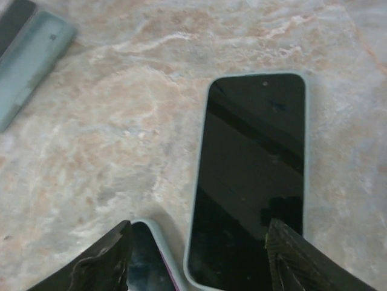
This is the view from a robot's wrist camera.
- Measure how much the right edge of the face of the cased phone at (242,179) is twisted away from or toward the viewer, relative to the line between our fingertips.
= Toward by 17 deg.
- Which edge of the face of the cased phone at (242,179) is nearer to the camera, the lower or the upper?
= Lower.
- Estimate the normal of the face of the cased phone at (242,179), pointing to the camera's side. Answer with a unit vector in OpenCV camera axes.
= (-0.31, -0.28, -0.91)
